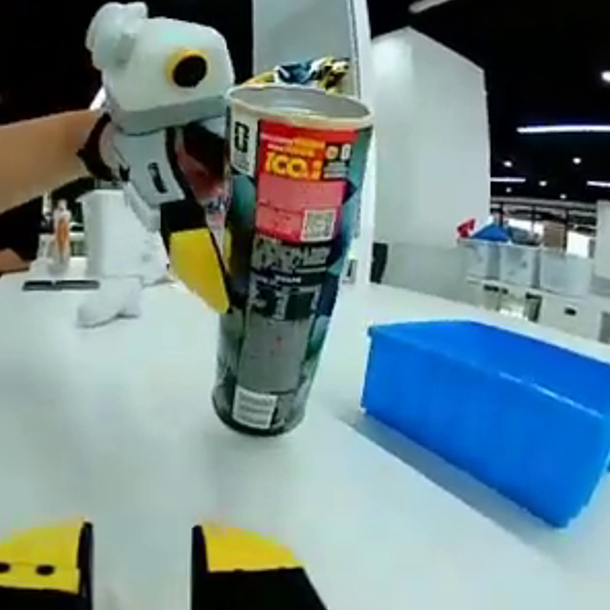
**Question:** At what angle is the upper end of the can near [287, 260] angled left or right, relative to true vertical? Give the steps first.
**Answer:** Ends: upper [307, 86]; lower [252, 434]
Axis, lower to upper (right, down, forward): [0.18, -0.78, -0.61]
Up: [0.09, -0.98, -0.16]
Result: 5° right

